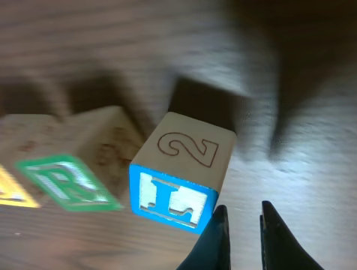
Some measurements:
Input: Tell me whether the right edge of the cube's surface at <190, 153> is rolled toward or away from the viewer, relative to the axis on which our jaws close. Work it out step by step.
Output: Normal (right, down, forward): (0.04, -0.67, -0.74)
Line between the fingertips: (0.97, 0.01, -0.24)
Result: away from the viewer
